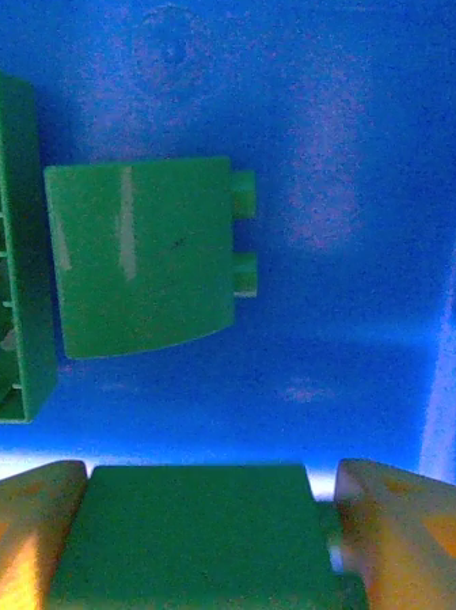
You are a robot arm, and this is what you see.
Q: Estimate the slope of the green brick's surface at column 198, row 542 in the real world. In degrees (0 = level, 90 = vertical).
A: 81 deg
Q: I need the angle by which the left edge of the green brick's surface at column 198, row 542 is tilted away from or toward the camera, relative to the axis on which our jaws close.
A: 1 deg toward
